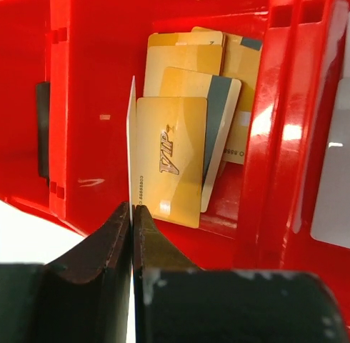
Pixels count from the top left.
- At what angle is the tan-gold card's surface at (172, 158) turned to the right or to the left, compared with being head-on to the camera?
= left by 28°
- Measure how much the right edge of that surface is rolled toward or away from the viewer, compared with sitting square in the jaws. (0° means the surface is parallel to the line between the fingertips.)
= toward by 32°
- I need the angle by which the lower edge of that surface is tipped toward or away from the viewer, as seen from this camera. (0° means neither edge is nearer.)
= away by 6°
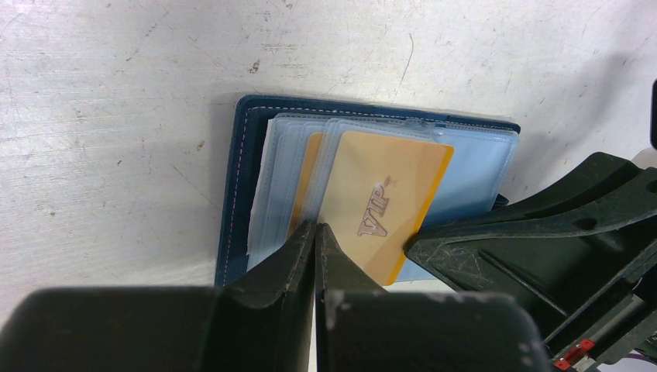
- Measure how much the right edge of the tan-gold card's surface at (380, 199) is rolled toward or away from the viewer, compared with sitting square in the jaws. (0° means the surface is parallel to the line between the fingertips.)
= away by 18°
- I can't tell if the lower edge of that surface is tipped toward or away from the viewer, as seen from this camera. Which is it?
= away
